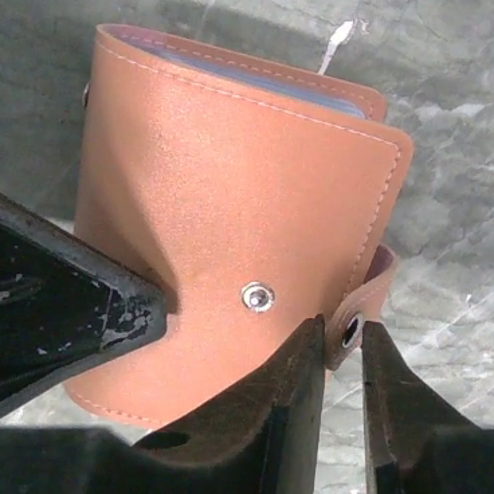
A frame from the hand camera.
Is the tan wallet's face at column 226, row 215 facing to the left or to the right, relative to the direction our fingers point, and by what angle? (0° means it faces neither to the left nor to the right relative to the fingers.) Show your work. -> Normal (right, down, forward): x=-0.11, y=0.43, z=-0.89
Fingers: x=0.13, y=-0.75, z=0.65
Result: 5 degrees to the right
